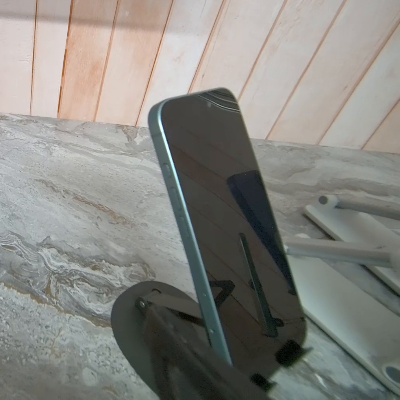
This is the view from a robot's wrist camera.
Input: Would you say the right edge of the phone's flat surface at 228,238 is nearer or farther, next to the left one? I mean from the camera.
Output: Farther
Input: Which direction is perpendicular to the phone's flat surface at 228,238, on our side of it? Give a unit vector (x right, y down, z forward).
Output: (0.82, -0.08, -0.57)
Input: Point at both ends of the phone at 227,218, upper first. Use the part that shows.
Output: 193,89 and 270,381
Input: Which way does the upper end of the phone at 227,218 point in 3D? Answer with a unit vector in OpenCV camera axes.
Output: (-0.20, -0.97, -0.16)
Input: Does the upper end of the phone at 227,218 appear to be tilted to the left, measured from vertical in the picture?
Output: Yes
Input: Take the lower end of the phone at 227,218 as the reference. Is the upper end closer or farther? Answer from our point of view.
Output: Closer
